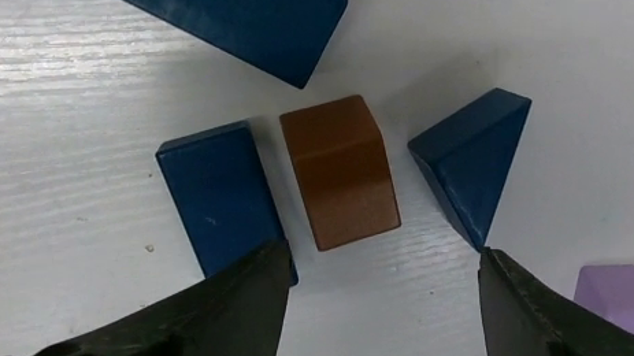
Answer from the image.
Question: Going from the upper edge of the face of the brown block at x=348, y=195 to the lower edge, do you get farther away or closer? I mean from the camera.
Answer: farther away

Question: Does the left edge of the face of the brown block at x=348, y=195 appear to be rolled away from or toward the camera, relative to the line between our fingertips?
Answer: toward

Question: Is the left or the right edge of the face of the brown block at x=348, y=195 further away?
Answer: right

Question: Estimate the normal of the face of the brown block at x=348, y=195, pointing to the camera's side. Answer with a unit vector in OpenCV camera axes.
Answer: [0.12, 0.30, -0.95]

